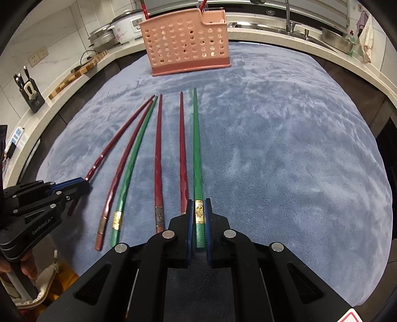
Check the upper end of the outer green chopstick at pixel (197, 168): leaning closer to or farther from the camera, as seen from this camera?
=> Farther
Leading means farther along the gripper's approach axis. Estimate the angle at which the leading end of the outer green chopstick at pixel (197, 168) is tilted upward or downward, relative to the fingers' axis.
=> Up by 40°
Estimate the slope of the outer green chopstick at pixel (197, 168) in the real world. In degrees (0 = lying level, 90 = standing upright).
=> 3°
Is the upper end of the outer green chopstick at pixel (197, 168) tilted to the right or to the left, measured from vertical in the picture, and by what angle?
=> Left by 2°
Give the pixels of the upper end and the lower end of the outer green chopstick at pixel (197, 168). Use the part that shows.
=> (195, 88) and (200, 248)
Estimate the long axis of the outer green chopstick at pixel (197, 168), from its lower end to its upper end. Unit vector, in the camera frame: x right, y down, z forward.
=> (-0.03, -0.80, 0.60)
